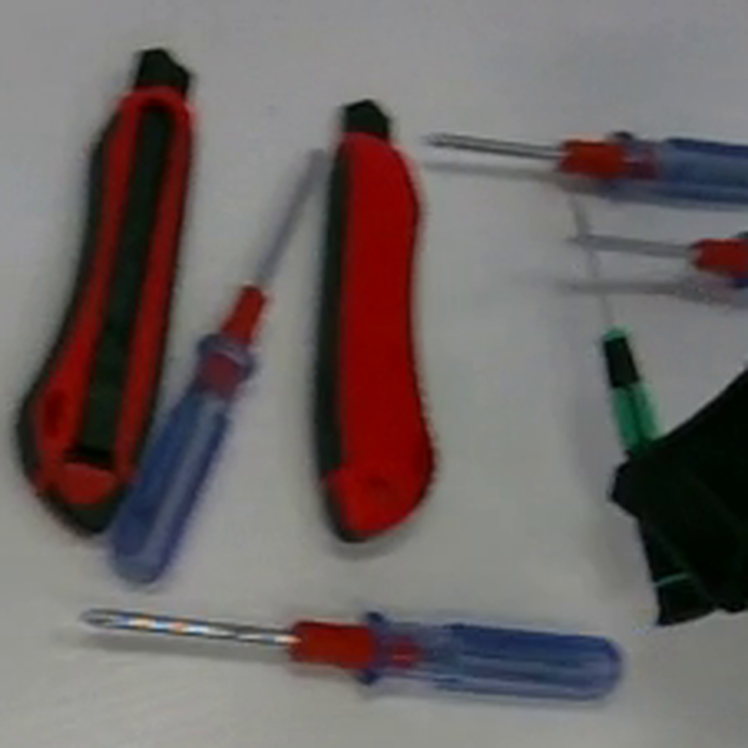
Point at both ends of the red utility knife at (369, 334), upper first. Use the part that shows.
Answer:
(372, 103) and (366, 544)
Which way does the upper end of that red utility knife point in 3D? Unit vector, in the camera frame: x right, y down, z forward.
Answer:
(-0.01, -0.88, 0.47)
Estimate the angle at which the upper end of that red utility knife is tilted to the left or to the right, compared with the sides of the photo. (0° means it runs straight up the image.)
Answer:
right by 1 deg
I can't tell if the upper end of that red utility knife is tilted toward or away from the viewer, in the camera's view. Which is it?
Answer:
away
